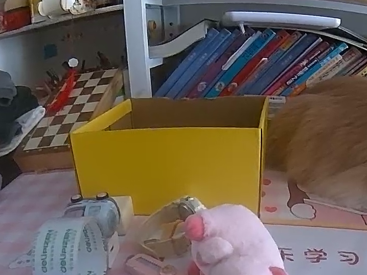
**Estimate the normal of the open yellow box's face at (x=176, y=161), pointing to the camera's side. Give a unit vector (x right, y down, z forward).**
(-0.22, 0.29, -0.93)

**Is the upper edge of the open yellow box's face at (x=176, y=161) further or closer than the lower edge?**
closer

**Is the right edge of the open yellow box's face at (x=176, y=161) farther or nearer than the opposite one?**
nearer

